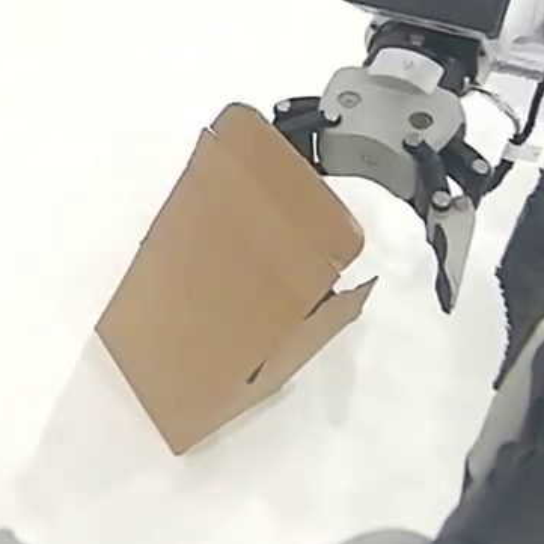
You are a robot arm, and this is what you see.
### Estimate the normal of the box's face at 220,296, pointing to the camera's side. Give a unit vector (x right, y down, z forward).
x=-0.60, y=0.34, z=-0.72

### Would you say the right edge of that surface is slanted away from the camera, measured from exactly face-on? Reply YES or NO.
NO

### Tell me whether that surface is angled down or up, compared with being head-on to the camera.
down

